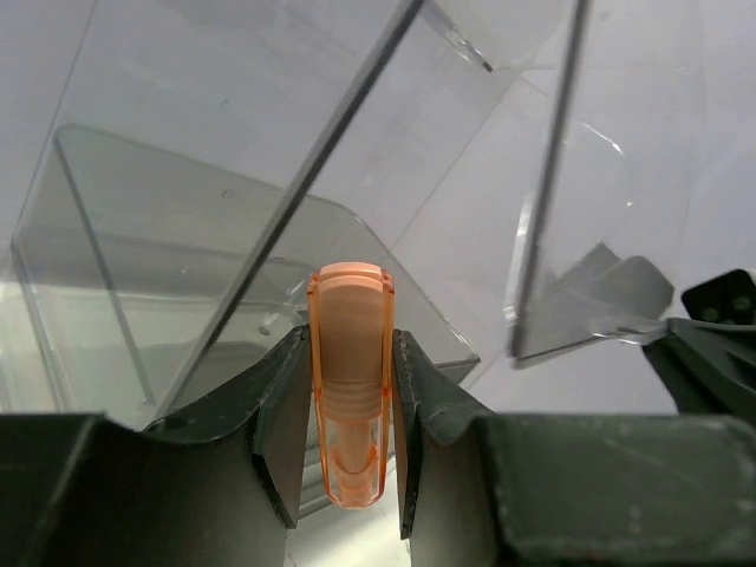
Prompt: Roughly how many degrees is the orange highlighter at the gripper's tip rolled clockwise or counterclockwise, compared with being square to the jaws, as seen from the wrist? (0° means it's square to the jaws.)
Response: 2 degrees clockwise

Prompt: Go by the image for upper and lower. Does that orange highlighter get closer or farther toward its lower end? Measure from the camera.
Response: farther

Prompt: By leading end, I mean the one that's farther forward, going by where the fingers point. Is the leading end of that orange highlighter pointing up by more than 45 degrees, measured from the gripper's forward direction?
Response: yes

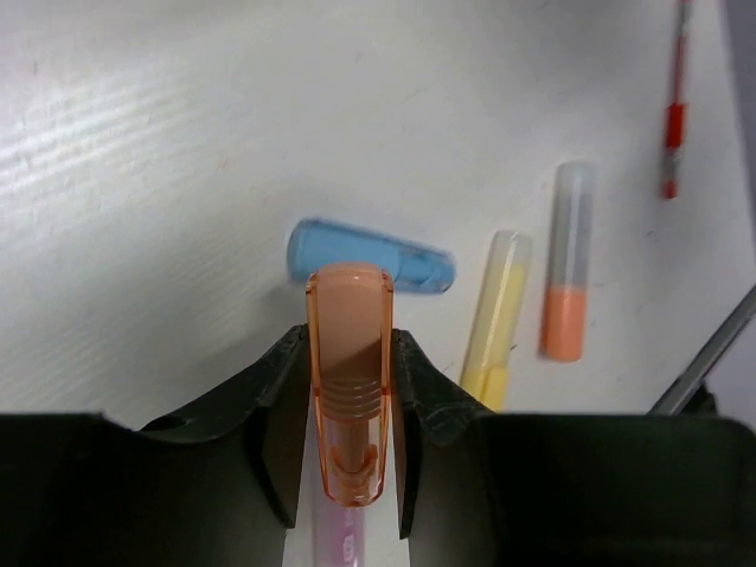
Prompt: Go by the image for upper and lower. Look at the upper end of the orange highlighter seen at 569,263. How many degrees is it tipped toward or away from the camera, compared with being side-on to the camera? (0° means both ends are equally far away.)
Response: 4 degrees away

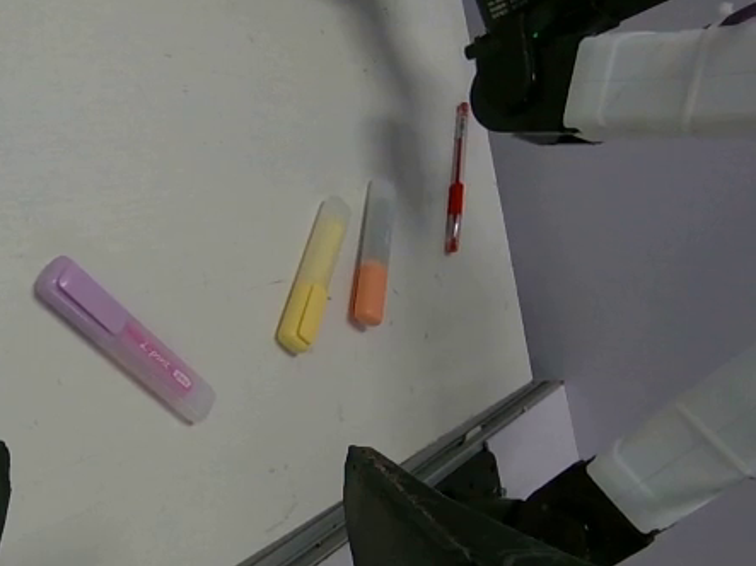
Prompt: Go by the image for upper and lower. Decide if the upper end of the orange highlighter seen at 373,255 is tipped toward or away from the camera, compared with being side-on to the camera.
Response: away

